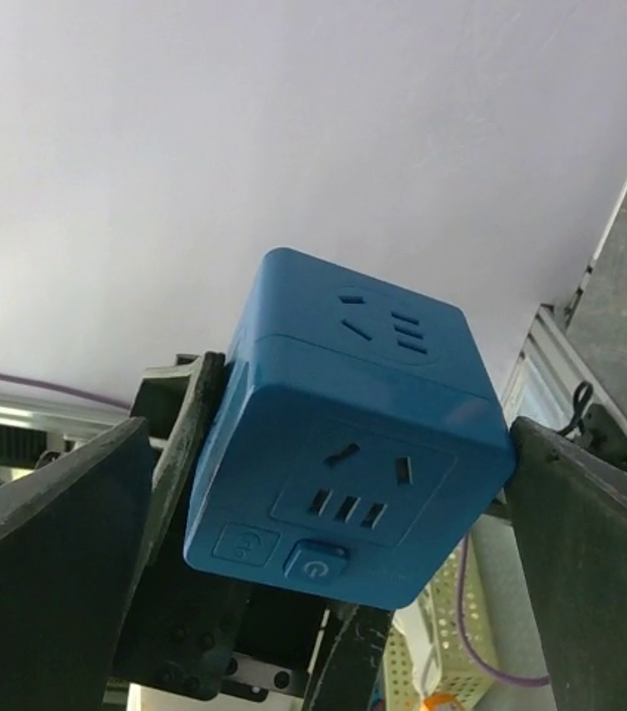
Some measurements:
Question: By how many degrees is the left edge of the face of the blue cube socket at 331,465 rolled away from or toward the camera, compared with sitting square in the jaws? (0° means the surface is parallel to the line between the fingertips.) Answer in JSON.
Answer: {"direction": "toward", "degrees": 1}

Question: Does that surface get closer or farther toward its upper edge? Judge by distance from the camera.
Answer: Closer.

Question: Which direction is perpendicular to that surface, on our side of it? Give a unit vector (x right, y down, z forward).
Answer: x=-0.01, y=0.54, z=-0.84

